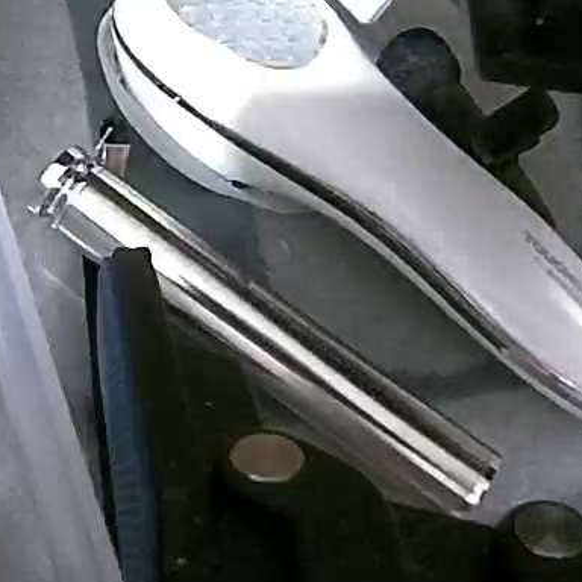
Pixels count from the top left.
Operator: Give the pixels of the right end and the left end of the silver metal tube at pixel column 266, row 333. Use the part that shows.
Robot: column 484, row 496 and column 49, row 164
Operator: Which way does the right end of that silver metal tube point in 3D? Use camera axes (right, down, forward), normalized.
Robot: [0.79, 0.61, 0.05]
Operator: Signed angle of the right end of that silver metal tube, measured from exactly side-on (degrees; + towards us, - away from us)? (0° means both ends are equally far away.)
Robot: -4
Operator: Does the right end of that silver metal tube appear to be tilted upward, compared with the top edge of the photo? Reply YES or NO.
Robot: NO
